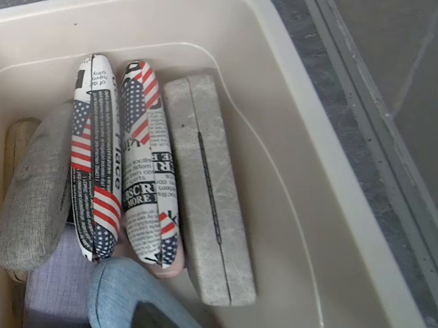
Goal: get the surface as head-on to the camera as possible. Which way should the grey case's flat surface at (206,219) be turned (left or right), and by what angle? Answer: Turn it 15° left.
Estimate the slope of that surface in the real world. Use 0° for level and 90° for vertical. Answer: 19°.
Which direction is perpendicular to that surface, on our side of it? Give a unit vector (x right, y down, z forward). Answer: [0.29, -0.04, -0.96]
